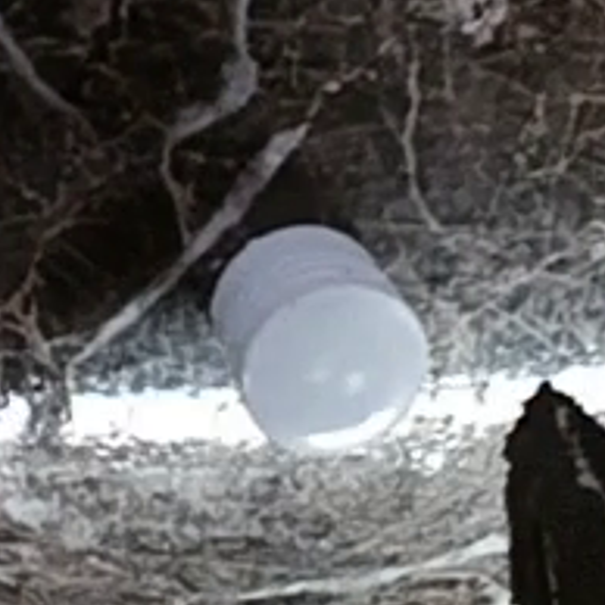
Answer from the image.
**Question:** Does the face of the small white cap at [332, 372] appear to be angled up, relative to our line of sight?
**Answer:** no

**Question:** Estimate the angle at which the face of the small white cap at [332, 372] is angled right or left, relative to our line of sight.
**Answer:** 17° right

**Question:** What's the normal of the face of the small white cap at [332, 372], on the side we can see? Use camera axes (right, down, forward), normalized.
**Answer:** x=0.24, y=0.32, z=-0.92

